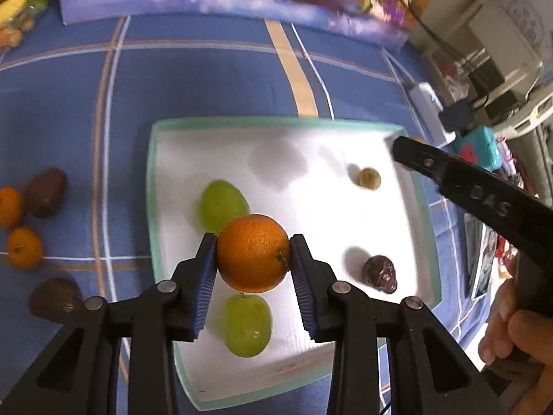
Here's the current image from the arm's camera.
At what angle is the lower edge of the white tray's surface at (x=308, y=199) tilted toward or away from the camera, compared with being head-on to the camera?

15 degrees toward

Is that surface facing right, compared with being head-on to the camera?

Yes

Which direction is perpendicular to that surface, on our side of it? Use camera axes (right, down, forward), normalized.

[0.37, -0.20, -0.91]

